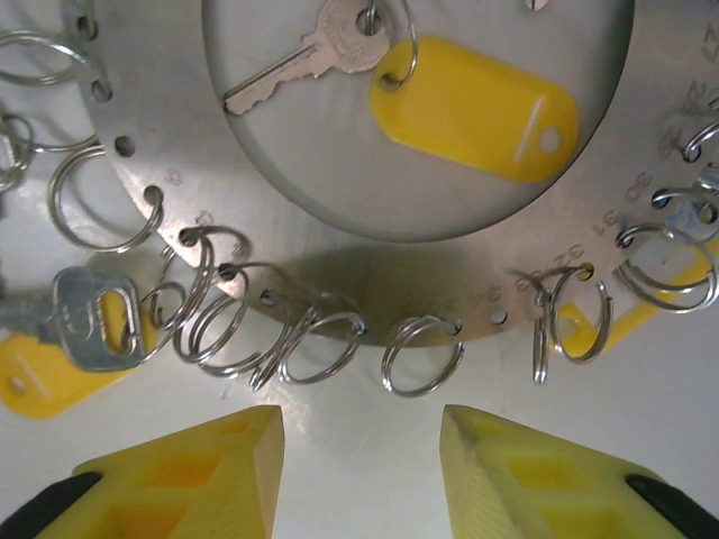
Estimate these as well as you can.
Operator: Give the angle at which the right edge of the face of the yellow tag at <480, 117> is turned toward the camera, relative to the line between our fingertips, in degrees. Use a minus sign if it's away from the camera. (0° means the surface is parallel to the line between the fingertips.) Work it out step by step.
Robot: Normal (right, down, forward): x=0.12, y=0.30, z=-0.95
Line between the fingertips: x=1.00, y=0.01, z=0.00
Result: -7
